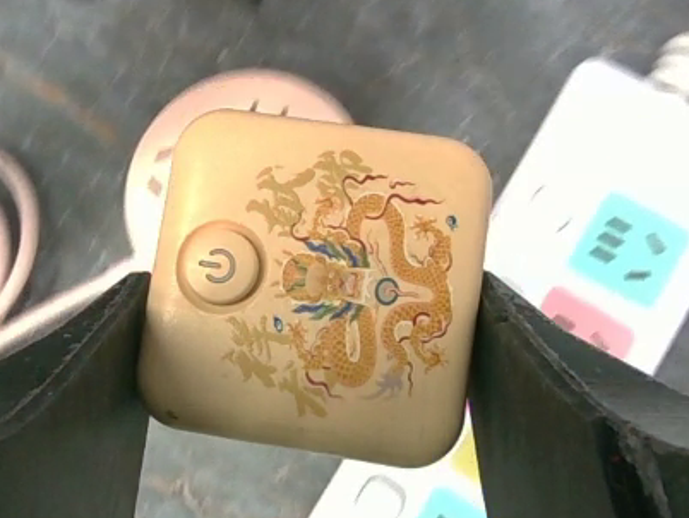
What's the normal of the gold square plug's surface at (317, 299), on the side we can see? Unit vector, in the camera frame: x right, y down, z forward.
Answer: x=0.03, y=0.04, z=-1.00
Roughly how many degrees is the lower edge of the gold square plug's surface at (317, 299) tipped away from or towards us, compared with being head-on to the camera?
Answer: away by 5 deg
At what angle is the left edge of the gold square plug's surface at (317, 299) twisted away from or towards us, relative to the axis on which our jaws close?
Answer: 0 deg
